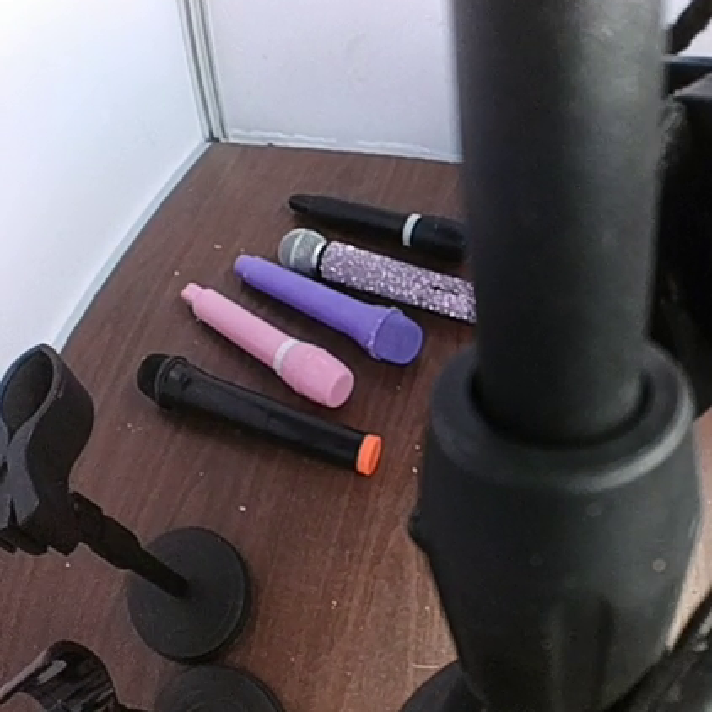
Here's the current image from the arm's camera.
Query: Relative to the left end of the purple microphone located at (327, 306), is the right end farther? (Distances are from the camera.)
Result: no
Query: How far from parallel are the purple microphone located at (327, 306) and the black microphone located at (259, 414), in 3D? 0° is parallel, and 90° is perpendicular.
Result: 17 degrees
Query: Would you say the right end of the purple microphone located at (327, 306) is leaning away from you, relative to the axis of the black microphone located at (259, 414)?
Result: no
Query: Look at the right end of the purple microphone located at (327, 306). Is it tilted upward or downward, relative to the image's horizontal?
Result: downward
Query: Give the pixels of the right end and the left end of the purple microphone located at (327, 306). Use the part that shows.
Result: (420, 349) and (235, 262)
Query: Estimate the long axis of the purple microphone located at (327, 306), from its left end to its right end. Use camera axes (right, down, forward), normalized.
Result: (0.77, 0.38, -0.52)
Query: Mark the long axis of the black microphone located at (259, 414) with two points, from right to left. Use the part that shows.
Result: (379, 457) and (139, 366)
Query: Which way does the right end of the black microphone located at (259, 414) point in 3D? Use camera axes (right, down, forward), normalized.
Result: (0.91, 0.29, -0.29)
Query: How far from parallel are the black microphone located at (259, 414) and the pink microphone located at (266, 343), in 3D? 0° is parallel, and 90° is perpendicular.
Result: 19 degrees
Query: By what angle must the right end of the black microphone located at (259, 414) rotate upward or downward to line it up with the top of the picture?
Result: turn it 21 degrees upward
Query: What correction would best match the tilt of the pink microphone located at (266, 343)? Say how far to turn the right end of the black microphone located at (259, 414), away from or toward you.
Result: turn it 13 degrees toward me
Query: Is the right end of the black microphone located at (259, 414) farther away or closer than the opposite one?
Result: closer
